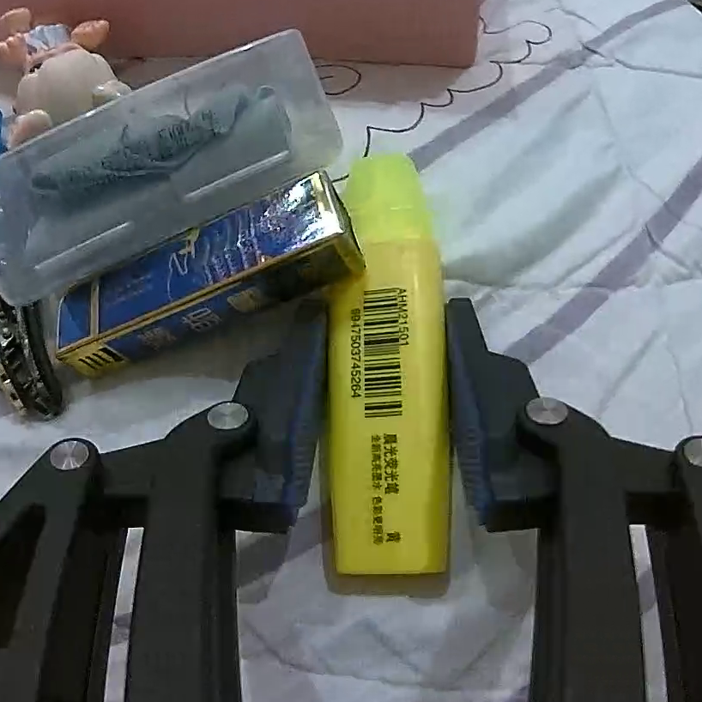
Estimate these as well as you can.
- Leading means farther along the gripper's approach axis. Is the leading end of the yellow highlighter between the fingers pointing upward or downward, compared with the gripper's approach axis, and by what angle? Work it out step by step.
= Ends: upper (393, 154); lower (385, 575)
Axis, lower to upper (right, down, forward): [0.05, -0.95, 0.31]
Fingers: [0.05, -0.54, 0.84]
Result: 39 degrees up
